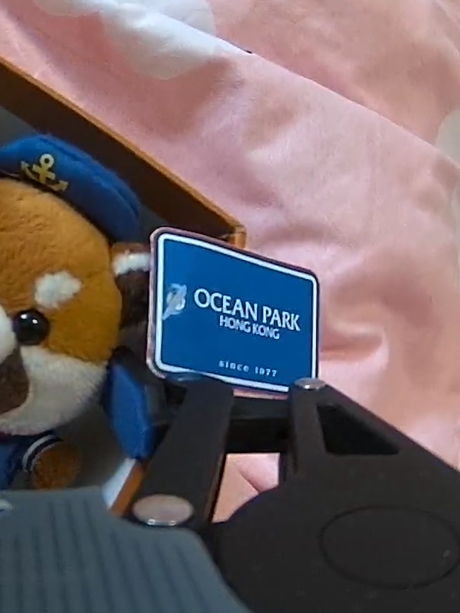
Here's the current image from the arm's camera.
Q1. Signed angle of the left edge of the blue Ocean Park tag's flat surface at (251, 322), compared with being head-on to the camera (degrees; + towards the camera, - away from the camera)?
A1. 44

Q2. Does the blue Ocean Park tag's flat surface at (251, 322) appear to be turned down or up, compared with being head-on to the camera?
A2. Up.

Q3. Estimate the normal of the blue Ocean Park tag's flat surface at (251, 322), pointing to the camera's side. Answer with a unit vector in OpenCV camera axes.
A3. x=0.65, y=-0.24, z=-0.72

